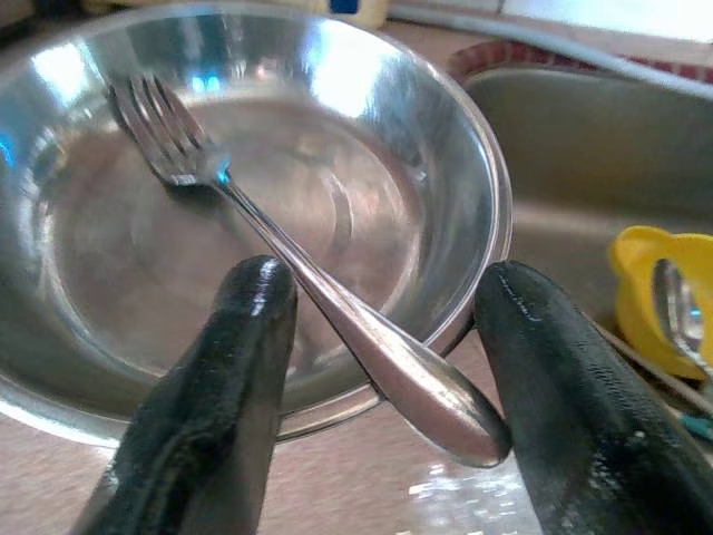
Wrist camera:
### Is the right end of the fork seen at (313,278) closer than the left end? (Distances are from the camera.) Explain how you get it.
Ends: right (498,463); left (116,82)
Axis, left to right (right, down, forward): x=0.59, y=0.51, z=-0.63
Result: Yes.

